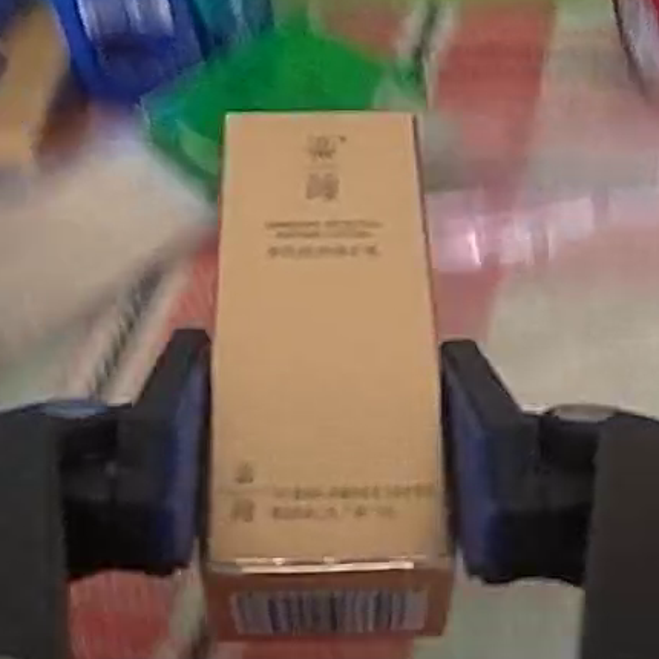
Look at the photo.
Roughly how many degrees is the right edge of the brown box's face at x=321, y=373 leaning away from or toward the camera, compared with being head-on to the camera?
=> 0 degrees
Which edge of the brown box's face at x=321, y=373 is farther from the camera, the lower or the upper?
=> upper
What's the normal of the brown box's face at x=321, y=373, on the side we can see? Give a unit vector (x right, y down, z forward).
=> [0.00, -0.60, -0.80]
